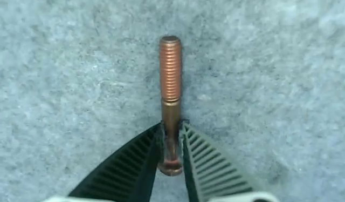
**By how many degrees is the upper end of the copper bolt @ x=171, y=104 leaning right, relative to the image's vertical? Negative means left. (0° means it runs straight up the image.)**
0

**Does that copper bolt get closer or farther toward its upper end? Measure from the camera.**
Closer.

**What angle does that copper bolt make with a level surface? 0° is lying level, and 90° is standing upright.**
5 degrees.

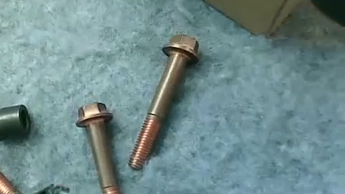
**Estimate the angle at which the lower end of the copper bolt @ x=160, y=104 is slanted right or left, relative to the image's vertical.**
22 degrees left.

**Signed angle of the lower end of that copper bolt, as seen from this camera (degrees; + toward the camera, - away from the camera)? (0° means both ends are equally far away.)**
13

